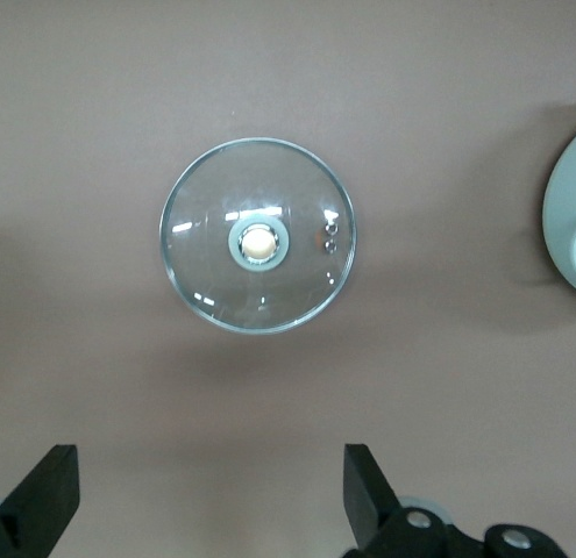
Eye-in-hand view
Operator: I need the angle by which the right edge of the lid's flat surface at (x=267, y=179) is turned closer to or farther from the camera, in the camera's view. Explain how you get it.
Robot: Normal (right, down, forward): (0.07, 0.19, -0.98)
Result: 1 degree farther
